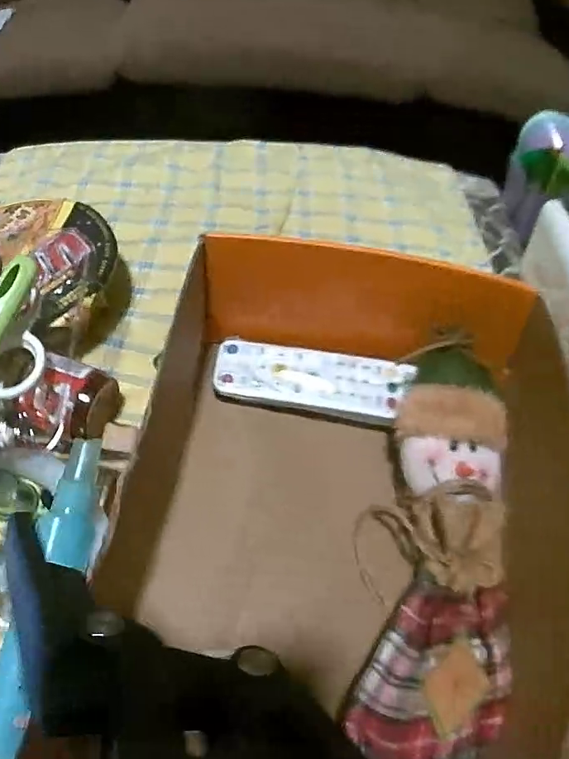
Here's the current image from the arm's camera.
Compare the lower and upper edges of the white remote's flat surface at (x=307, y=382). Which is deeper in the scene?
upper
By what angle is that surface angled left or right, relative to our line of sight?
7° right
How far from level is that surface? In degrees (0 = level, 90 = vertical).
5°
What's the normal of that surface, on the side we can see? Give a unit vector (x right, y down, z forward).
[0.07, -0.53, -0.84]
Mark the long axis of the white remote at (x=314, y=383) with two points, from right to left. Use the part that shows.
(x=412, y=400) and (x=214, y=367)
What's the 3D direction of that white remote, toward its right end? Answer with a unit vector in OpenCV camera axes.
[0.99, 0.14, 0.00]
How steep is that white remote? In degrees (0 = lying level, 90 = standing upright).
2°
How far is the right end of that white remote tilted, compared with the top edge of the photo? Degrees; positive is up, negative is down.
-10
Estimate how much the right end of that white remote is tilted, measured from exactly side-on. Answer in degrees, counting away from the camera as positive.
3
